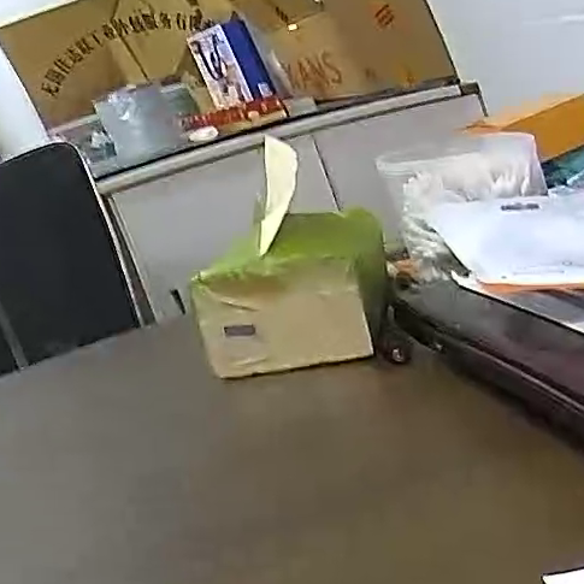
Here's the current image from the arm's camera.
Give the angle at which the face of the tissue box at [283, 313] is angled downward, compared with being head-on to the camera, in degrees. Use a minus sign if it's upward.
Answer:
5
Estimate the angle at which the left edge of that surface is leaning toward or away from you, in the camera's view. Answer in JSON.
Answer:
{"direction": "away", "degrees": 12}
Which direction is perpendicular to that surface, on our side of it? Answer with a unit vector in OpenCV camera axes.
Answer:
(-0.19, 0.06, -0.98)
